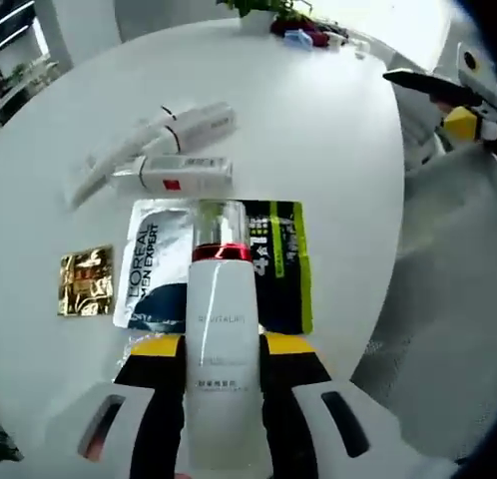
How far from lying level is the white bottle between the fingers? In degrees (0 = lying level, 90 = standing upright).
13°.
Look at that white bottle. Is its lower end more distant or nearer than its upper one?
Nearer.
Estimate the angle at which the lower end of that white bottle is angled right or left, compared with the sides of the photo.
0°.
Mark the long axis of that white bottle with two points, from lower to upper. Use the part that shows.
(220, 469) and (220, 201)
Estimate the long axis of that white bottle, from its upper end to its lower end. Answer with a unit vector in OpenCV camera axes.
x=0.08, y=0.81, z=-0.58
